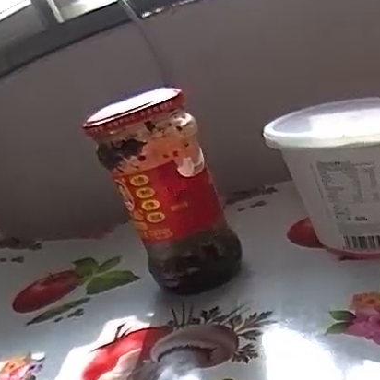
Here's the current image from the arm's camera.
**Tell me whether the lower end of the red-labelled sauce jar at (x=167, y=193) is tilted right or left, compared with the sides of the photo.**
Right

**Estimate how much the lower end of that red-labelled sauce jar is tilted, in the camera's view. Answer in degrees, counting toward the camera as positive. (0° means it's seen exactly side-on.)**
-16

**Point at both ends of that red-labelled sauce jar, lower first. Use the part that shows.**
(x=203, y=291) and (x=129, y=97)

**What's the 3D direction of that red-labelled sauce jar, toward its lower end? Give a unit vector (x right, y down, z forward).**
[0.30, 0.92, 0.27]

